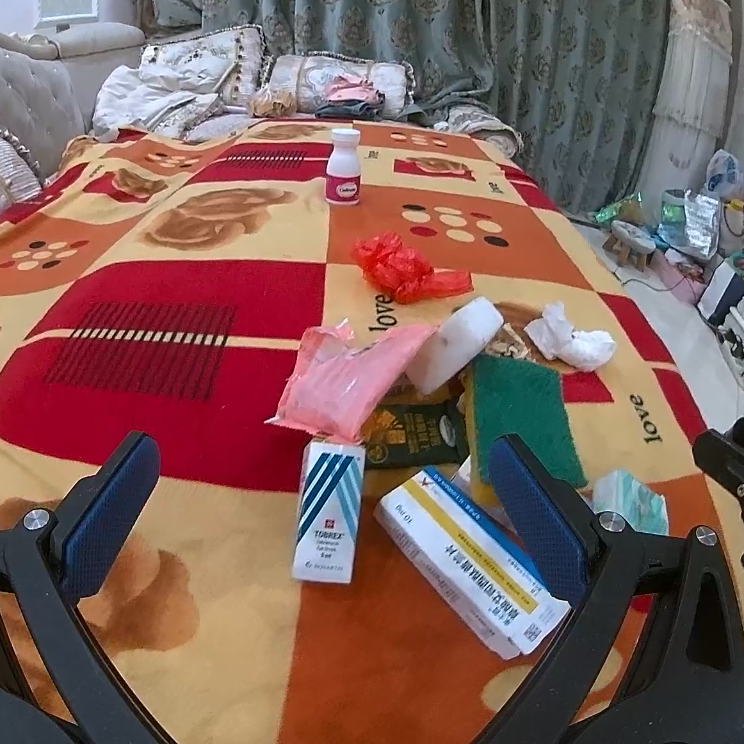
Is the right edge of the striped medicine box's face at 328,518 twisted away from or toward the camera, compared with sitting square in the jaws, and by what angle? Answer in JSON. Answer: {"direction": "away", "degrees": 4}
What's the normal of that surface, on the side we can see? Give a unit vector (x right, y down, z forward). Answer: x=0.20, y=-0.32, z=-0.93
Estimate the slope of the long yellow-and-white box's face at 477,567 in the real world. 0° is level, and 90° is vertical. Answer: 1°
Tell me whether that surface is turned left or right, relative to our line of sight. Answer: Right
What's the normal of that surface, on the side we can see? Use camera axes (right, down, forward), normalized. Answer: x=0.10, y=-0.69, z=-0.72
